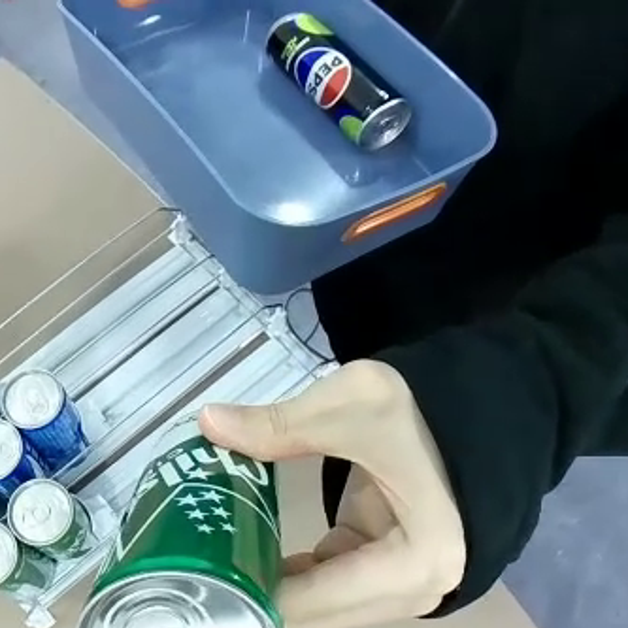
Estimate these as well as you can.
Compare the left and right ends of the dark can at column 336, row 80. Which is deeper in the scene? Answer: The left end.
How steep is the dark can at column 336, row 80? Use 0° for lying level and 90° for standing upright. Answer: 2°.
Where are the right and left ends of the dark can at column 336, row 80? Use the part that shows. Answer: column 395, row 138 and column 274, row 24
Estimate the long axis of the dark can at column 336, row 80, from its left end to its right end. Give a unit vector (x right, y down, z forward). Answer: [0.58, 0.77, -0.26]
